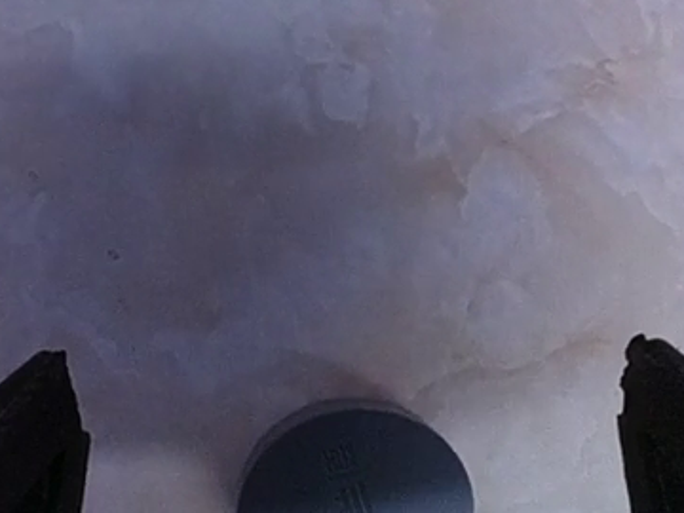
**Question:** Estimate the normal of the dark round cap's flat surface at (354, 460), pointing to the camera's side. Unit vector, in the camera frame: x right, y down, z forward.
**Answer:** [0.12, -0.09, -0.99]

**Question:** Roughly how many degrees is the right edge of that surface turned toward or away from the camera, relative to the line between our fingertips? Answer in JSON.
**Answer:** {"direction": "away", "degrees": 8}

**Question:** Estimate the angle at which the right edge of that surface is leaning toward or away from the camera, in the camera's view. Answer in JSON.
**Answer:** {"direction": "away", "degrees": 8}

